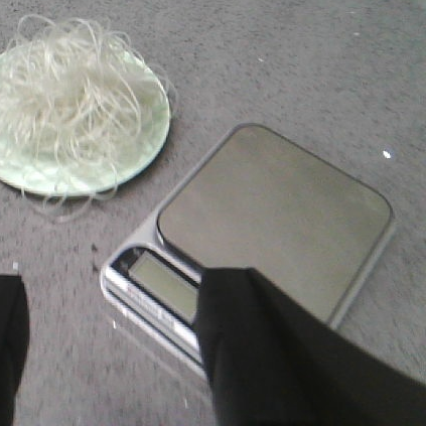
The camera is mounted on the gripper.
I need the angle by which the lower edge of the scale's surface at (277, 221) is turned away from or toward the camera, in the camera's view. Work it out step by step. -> Normal (right, down, forward): (0.22, -0.48, -0.85)
Result: Toward by 30°.
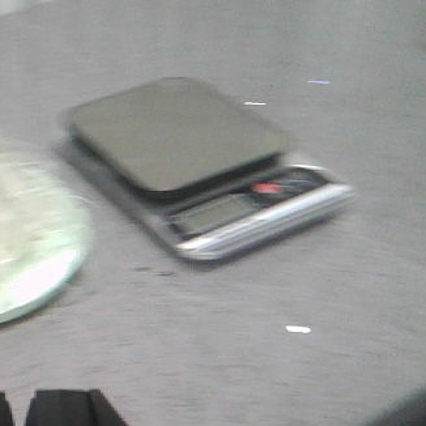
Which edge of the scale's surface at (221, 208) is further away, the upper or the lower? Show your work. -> Normal (right, down, forward): (0.21, -0.73, -0.65)
Result: Upper.
